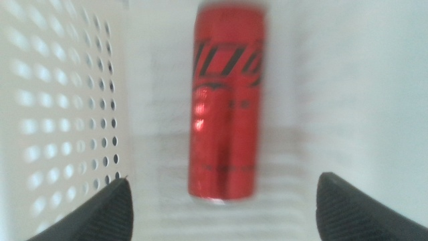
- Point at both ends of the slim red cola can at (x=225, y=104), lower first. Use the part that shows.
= (x=220, y=202) and (x=232, y=1)
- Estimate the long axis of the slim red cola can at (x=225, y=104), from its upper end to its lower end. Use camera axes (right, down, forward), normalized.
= [-0.06, 1.00, 0.03]
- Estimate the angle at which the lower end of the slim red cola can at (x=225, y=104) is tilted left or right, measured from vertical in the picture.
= 3° left
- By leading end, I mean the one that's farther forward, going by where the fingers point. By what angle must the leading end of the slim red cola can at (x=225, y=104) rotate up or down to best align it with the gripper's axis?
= turn it 71° down
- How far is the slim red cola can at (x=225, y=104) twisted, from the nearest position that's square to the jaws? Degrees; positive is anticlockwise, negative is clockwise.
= -5
